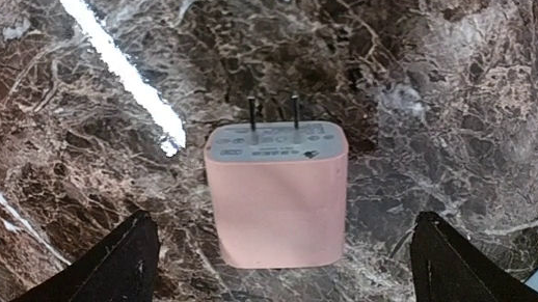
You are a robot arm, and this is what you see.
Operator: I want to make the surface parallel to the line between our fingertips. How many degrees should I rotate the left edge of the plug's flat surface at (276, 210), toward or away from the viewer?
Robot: 0°
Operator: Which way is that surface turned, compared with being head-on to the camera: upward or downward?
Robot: down
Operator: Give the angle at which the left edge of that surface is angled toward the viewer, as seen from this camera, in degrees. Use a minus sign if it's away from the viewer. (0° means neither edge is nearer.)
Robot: -2
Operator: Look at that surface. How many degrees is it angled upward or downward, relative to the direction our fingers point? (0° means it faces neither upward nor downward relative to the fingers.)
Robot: 13° up
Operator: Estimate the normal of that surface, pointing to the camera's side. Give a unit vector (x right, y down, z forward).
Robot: [-0.04, 0.48, -0.88]
